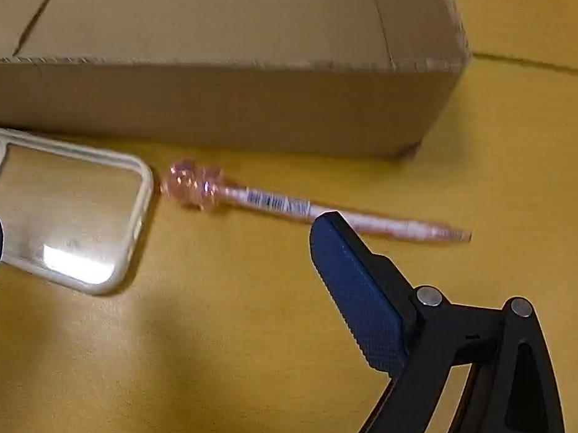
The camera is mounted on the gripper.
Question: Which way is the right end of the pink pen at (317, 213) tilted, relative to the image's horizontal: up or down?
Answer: Down

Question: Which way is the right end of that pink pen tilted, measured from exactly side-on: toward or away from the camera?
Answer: Away

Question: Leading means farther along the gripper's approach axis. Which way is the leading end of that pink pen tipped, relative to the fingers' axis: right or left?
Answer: Left

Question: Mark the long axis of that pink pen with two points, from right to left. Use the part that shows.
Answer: (470, 238) and (162, 177)

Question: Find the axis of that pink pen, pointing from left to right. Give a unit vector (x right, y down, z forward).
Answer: [0.97, 0.22, 0.11]

